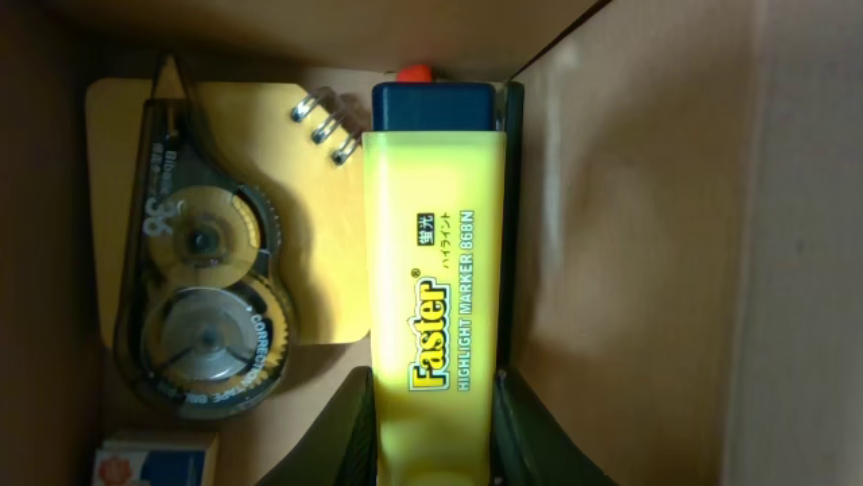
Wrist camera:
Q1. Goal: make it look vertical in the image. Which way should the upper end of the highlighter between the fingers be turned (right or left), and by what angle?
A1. turn it 1 deg right

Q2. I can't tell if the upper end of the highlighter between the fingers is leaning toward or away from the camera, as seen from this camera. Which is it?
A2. toward the camera

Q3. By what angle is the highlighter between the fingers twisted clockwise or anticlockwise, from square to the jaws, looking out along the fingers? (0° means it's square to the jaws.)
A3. 2 deg anticlockwise

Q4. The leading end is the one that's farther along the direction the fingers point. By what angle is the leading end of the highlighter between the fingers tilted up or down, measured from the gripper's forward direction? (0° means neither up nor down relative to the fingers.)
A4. 75 deg up

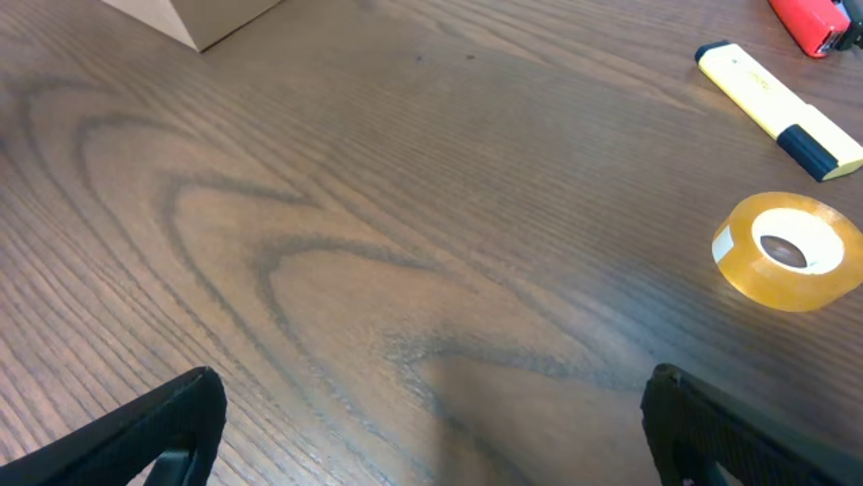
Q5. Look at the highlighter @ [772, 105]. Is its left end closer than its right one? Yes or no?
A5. no

